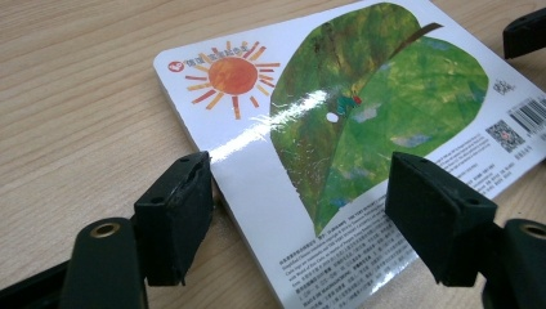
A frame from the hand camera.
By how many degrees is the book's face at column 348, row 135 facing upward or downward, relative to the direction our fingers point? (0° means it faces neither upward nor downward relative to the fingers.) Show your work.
Normal (right, down, forward): x=0.12, y=-0.45, z=-0.88
Fingers: x=0.00, y=-0.30, z=0.95
Result: 45° upward
